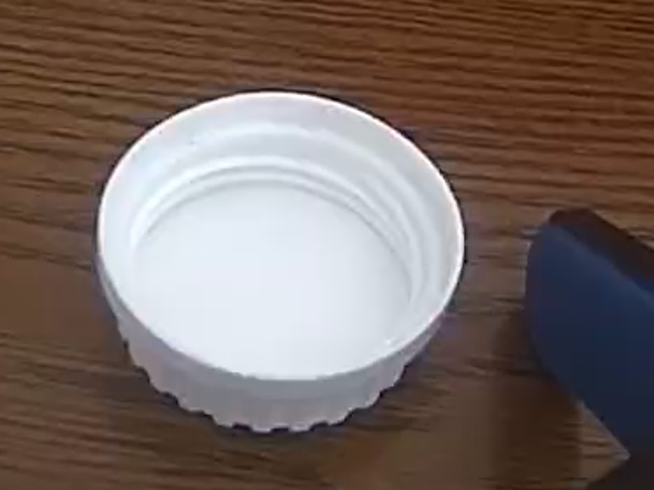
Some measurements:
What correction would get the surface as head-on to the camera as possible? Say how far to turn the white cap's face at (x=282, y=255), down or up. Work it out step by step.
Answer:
Normal (right, down, forward): (0.13, -0.58, -0.81)
Result: turn it 35° down
